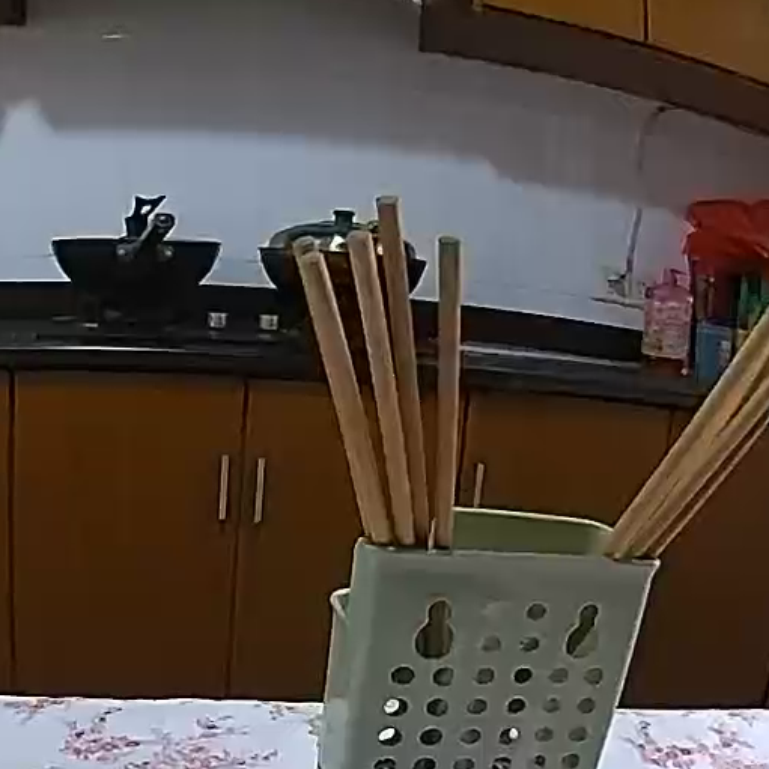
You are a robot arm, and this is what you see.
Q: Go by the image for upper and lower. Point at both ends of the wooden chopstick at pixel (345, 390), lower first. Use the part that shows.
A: (380, 543) and (305, 239)
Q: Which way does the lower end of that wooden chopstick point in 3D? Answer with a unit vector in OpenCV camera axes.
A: x=0.17, y=0.83, z=0.53
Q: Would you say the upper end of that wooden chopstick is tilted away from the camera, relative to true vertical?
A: No
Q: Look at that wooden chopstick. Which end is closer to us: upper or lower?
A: Upper
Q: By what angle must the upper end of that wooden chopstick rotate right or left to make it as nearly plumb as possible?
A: Turn it right by 18°
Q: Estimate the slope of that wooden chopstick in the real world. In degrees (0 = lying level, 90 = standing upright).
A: 58°
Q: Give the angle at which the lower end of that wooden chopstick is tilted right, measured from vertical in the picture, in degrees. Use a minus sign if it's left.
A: 14
